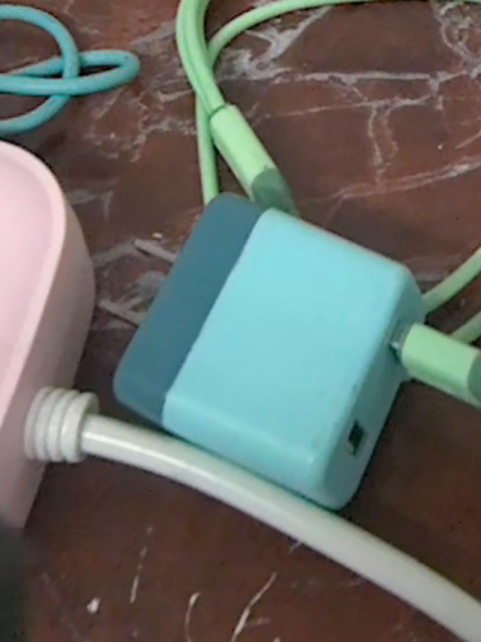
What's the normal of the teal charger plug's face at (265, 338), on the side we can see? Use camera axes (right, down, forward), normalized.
(-0.28, -0.31, -0.91)
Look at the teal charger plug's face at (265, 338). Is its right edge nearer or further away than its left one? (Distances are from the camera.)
Nearer
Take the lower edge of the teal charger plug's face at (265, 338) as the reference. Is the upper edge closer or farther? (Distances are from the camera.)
Farther
